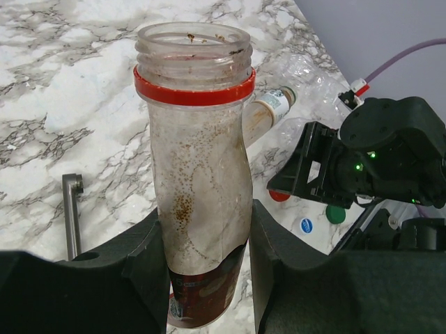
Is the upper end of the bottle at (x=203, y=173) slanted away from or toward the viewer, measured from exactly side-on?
Toward
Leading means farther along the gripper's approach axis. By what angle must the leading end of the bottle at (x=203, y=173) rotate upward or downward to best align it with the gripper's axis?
Turn it 69° down
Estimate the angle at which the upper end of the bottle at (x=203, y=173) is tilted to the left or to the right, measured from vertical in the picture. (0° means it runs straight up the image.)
2° left
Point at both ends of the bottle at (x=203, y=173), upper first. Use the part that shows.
(x=198, y=22) and (x=208, y=326)
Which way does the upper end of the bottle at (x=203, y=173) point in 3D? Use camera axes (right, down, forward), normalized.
[0.01, -0.88, -0.47]
